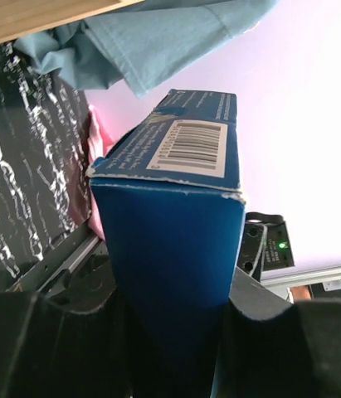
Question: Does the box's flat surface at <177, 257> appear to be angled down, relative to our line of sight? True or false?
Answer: true

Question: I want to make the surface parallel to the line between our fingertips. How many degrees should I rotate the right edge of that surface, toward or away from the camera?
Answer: turn it away from the camera by 5°

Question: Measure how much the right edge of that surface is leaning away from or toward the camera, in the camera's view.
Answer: toward by 7°

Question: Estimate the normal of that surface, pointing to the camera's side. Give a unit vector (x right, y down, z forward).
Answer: x=-0.11, y=0.51, z=-0.85

